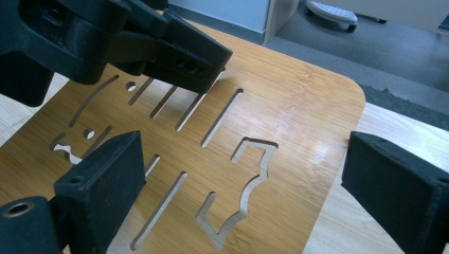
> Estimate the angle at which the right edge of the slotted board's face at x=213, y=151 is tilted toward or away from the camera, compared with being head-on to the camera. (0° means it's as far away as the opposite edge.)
Toward the camera by 10 degrees.
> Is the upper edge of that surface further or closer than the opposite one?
Further.
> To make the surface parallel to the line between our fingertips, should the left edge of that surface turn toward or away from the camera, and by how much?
Turn it toward the camera by 8 degrees.
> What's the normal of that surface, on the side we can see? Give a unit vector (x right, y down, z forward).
(-0.13, -0.42, -0.90)
